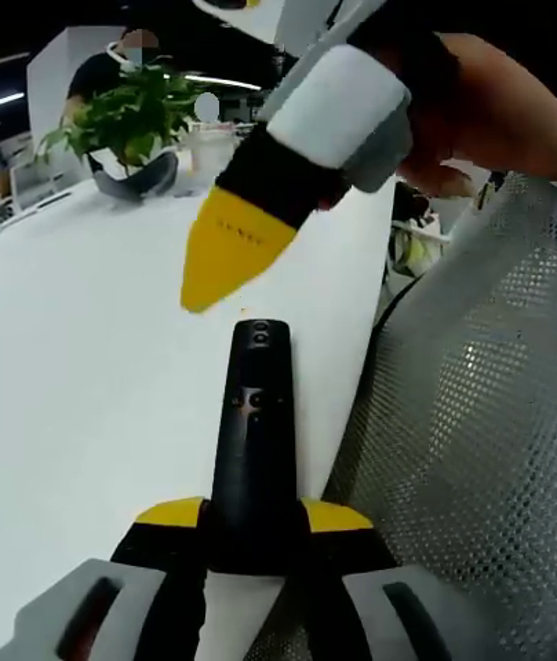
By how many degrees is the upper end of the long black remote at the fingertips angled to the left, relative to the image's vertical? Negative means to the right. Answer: -2
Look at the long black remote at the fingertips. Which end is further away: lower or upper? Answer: Upper
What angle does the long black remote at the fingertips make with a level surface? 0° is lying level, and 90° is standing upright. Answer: 3 degrees
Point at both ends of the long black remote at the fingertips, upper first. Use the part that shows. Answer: (x=260, y=320) and (x=251, y=575)
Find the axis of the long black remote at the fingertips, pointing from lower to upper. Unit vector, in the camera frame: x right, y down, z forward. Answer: (-0.02, -0.70, 0.71)
